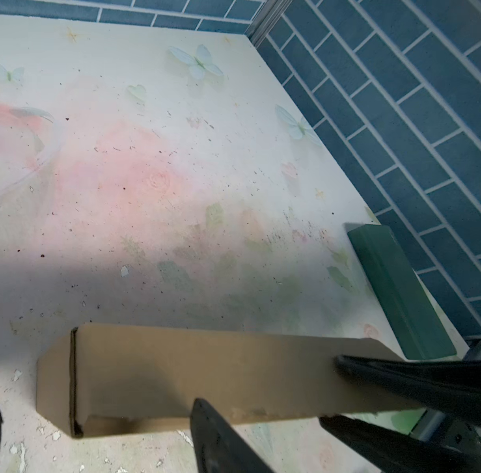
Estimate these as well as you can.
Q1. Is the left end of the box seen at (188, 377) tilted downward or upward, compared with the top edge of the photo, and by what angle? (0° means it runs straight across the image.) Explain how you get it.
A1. Ends: left (36, 378); right (408, 376)
Result: 0 degrees.

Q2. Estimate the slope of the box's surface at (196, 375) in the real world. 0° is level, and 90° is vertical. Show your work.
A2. Normal (right, down, forward): (0.49, -0.79, -0.37)
Up: (0.67, -0.43, -0.61)
Result: 27 degrees.

